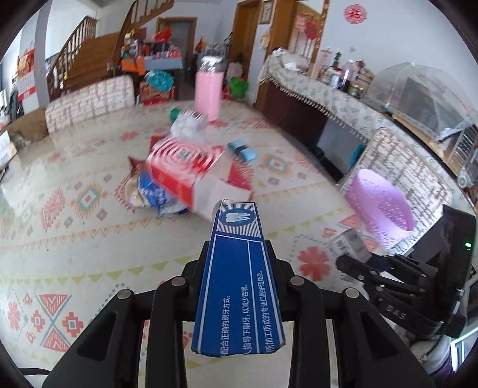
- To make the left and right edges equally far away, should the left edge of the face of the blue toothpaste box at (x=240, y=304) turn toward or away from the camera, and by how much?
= 0 degrees
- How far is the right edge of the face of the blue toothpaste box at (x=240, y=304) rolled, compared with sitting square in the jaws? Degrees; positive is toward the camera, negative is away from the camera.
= 1
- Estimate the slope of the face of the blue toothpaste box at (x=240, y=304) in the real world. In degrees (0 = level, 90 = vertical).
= 23 degrees
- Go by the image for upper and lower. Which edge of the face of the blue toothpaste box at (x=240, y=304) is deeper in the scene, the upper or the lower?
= Upper
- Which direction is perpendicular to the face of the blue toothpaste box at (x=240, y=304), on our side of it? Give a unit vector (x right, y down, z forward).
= (0.00, -0.92, -0.40)
